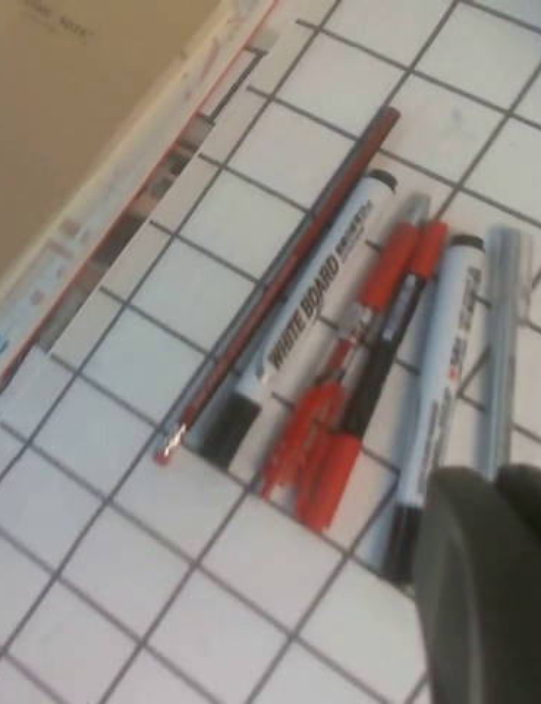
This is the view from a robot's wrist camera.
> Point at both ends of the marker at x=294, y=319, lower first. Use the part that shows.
x=211, y=461 and x=382, y=170
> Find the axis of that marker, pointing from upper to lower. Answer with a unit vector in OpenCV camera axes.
[-0.50, 0.86, -0.14]
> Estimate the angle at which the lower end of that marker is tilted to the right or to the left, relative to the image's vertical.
31 degrees to the left.
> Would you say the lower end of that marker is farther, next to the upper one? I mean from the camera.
No.
